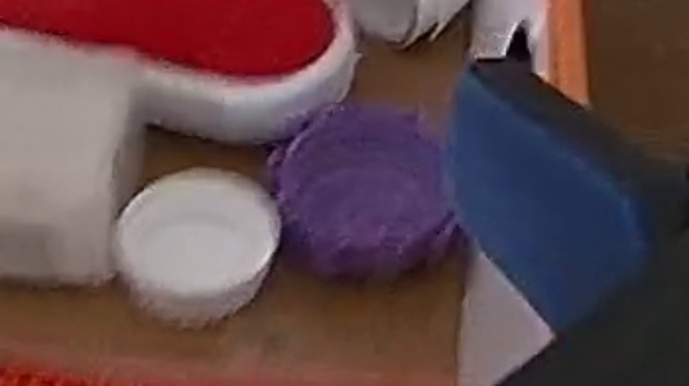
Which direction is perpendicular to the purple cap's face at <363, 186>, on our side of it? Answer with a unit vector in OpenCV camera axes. (0.08, -0.60, -0.80)
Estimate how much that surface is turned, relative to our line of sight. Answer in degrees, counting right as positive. 7
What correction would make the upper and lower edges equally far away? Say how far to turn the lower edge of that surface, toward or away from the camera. turn it away from the camera by 37 degrees
